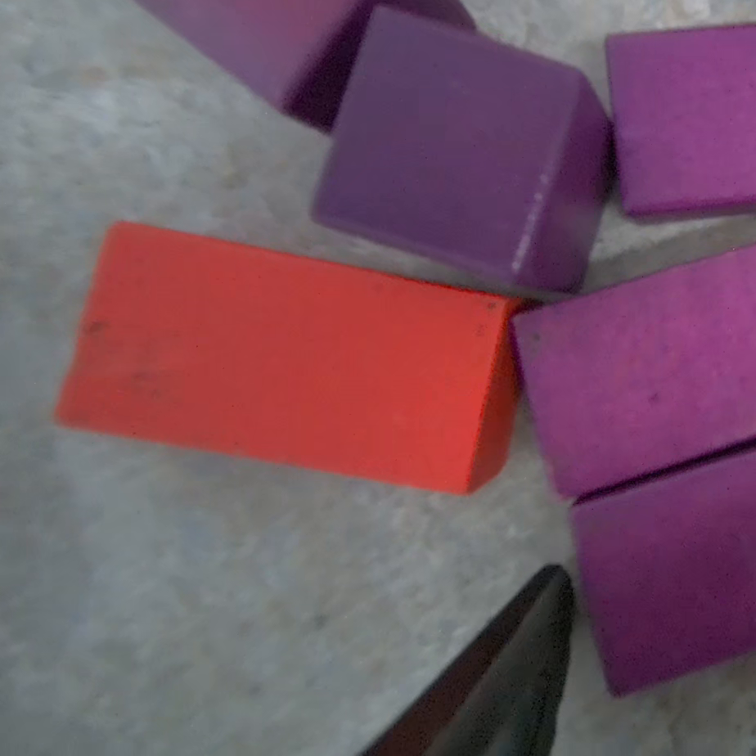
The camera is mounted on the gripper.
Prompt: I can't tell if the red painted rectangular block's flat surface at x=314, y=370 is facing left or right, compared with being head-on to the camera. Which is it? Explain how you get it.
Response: Normal (right, down, forward): [-0.52, 0.10, -0.85]
Result: left

